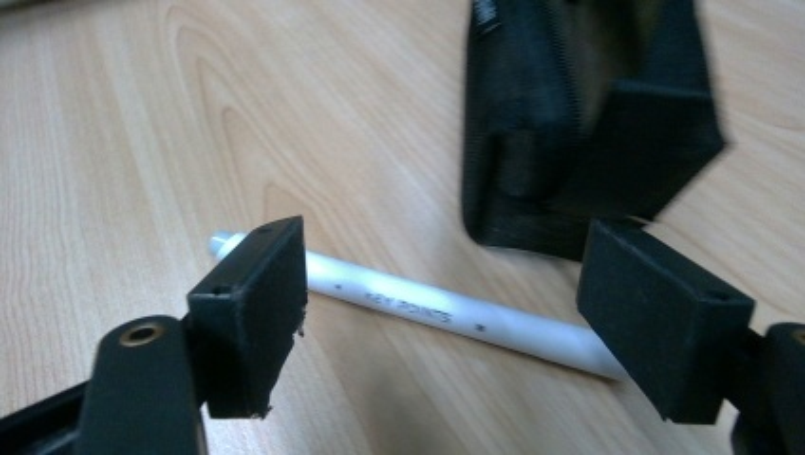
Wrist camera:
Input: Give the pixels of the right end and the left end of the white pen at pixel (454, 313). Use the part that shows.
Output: (630, 363) and (301, 268)
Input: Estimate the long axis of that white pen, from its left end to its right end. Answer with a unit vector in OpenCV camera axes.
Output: (0.95, 0.25, -0.18)
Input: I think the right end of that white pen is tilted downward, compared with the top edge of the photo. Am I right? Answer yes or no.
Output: Yes
